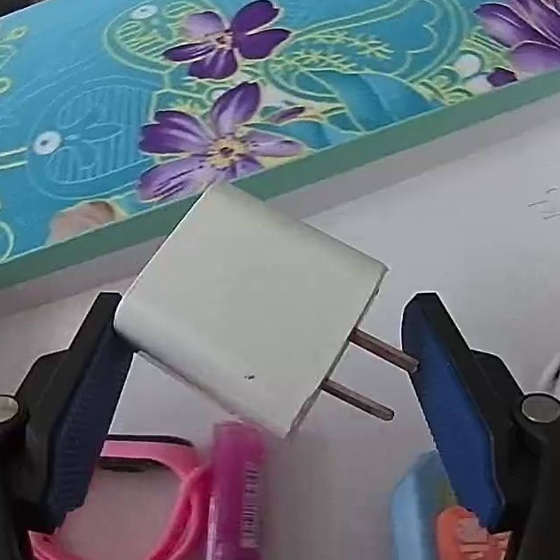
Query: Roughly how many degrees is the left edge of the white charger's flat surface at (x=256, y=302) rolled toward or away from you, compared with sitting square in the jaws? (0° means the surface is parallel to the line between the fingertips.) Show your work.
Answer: Normal (right, down, forward): x=0.00, y=-0.38, z=-0.93
Line between the fingertips: x=1.00, y=0.00, z=0.03
Result: away from me by 2 degrees
